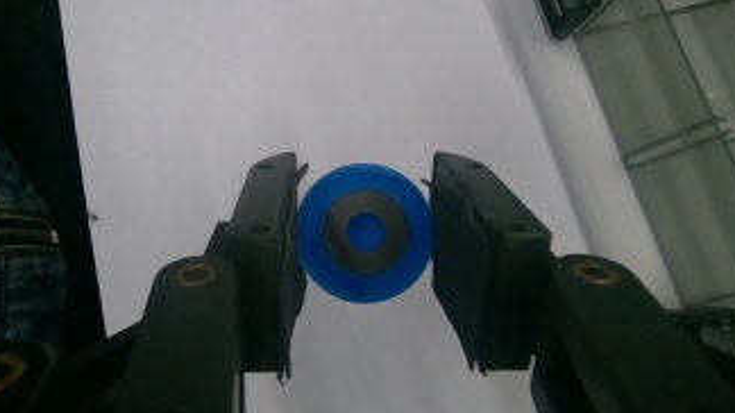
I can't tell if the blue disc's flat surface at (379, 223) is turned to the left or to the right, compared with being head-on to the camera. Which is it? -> to the right
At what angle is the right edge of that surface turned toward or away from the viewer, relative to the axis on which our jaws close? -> away from the viewer by 2 degrees
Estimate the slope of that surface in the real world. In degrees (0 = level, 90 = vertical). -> 10 degrees
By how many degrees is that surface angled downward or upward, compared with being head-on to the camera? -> downward by 3 degrees
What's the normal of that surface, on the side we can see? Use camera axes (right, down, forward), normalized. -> (0.13, 0.02, -0.99)
